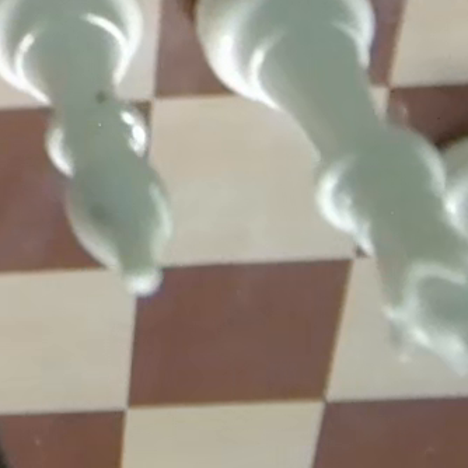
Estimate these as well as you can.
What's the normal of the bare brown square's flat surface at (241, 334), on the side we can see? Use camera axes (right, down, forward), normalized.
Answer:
[0.29, 0.77, -0.56]
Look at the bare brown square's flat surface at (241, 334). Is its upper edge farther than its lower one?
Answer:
No
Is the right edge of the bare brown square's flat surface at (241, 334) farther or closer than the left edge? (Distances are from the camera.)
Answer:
Farther
